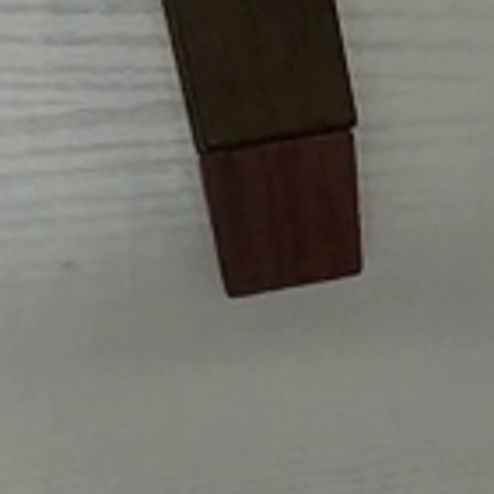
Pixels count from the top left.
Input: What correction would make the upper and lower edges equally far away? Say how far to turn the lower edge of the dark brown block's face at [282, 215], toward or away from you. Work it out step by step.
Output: Normal (right, down, forward): (0.19, 0.70, -0.69)
Result: turn it 44 degrees toward me
